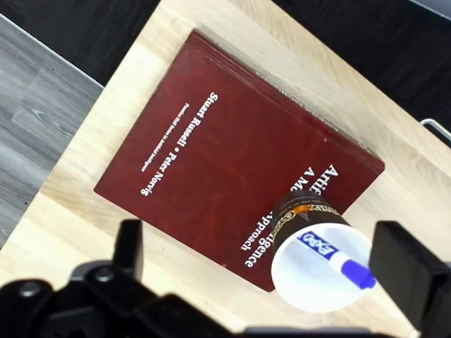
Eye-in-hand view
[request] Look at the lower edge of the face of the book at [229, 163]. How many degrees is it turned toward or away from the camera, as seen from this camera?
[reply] 19° away from the camera.
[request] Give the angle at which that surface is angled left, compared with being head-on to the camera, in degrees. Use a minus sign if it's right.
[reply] -3
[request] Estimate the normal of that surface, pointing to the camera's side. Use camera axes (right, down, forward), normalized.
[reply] x=0.05, y=0.34, z=-0.94
